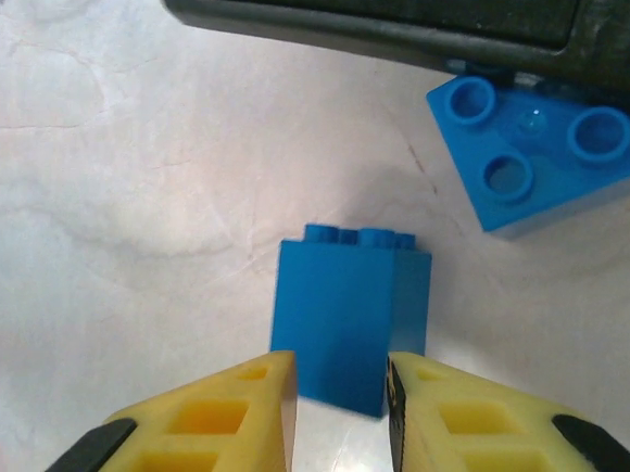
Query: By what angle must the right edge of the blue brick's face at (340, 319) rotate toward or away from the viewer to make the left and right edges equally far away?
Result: turn it 27 degrees away from the viewer
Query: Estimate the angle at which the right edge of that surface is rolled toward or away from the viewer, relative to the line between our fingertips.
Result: 27 degrees toward the viewer
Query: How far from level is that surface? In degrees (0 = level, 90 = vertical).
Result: 2 degrees
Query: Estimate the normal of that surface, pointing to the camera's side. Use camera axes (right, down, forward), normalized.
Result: x=-0.51, y=-0.09, z=-0.86
